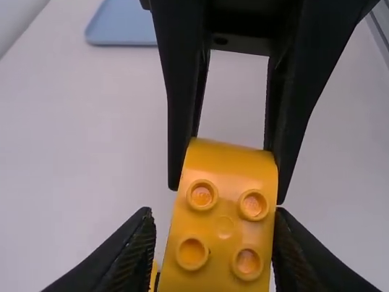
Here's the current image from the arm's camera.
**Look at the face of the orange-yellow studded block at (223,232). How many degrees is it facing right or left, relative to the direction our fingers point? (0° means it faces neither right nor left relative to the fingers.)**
3° right.

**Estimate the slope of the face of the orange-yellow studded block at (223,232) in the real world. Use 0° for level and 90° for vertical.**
19°.

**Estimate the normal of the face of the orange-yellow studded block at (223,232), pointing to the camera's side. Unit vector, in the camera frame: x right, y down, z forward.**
(-0.02, -0.25, -0.97)

